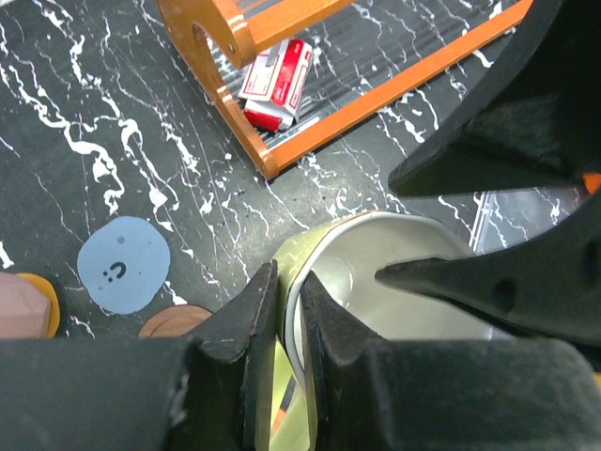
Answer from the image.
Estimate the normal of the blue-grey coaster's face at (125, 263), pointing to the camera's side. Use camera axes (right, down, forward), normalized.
[0.14, -0.15, -0.98]
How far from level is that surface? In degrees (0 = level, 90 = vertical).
1 degree.
